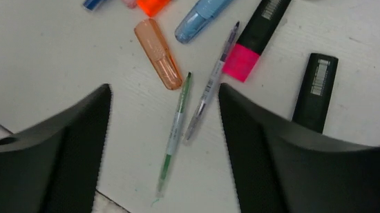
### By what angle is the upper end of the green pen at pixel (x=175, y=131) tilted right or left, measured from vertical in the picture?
Right by 15 deg.

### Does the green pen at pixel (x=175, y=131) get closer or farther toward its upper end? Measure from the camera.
Closer.

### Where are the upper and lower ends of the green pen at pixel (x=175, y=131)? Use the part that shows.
(x=190, y=72) and (x=158, y=197)

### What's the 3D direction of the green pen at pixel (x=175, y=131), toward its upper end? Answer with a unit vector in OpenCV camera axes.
(0.25, -0.94, -0.24)

